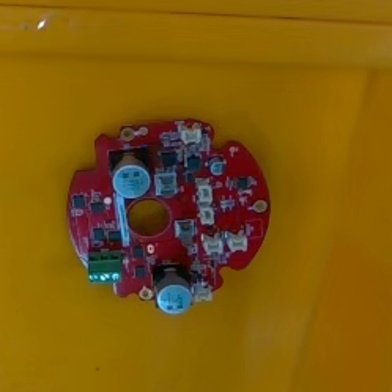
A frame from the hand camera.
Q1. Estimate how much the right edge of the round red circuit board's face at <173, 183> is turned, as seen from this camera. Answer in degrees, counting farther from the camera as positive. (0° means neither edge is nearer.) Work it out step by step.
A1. Normal (right, down, forward): [0.14, 0.45, -0.88]
Result: 7

